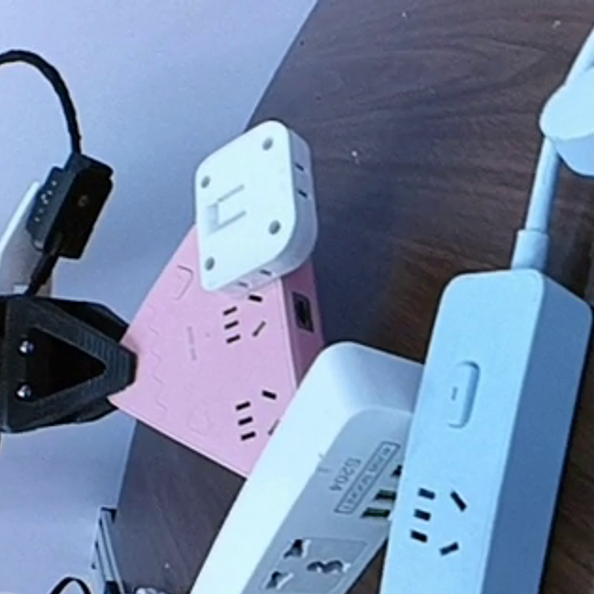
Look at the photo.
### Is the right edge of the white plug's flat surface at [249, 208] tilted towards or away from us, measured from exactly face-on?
towards

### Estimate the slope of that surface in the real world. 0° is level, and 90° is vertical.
28 deg

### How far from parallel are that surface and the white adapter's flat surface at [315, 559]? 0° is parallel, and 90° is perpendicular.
66 deg

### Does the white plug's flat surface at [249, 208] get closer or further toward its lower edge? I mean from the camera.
closer

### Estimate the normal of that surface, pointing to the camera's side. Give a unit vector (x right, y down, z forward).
[-0.60, -0.20, -0.78]

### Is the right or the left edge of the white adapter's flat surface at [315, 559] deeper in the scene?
right

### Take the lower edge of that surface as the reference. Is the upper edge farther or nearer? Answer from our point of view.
nearer

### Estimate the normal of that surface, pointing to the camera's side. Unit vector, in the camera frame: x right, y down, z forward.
[0.17, 0.56, -0.81]

